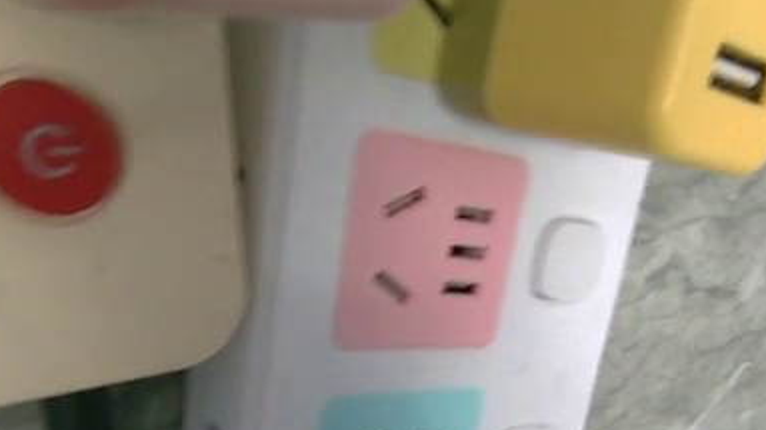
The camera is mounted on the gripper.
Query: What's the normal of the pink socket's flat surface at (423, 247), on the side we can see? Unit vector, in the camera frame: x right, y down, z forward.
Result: [0.52, 0.19, -0.84]
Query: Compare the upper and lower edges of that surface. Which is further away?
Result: The lower edge.
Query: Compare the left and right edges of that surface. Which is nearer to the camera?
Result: The left edge.
